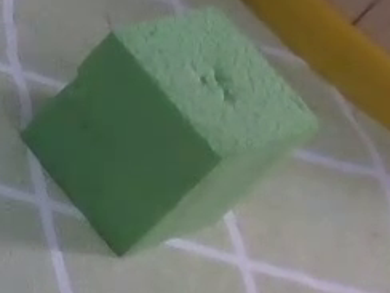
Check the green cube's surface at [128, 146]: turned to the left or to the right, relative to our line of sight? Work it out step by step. Normal (right, down, forward): x=-0.56, y=0.18, z=-0.81
Result: Left
